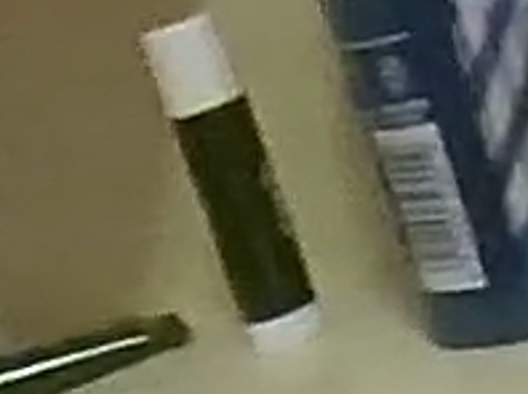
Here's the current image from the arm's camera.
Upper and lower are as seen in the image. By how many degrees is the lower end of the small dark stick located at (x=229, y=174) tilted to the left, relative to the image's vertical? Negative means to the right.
-20
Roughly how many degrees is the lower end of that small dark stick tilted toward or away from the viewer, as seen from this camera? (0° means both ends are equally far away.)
10° away.
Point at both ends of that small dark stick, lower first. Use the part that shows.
(x=287, y=329) and (x=172, y=19)
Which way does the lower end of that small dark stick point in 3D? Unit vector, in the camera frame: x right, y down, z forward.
x=0.34, y=0.92, z=0.19
